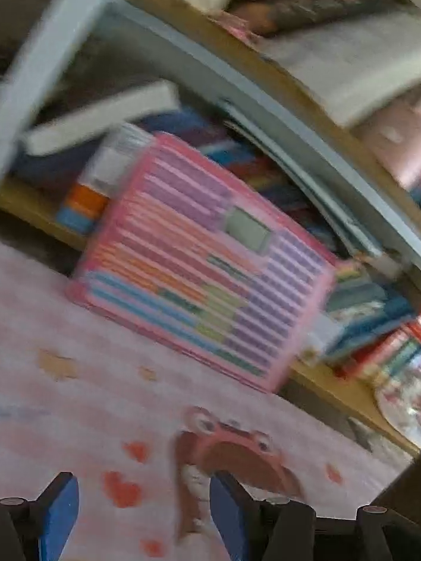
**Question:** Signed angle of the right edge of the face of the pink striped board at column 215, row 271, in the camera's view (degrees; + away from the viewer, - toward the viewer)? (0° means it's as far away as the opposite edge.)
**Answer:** 28

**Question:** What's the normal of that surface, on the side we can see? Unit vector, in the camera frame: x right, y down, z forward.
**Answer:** (0.45, 0.13, -0.88)

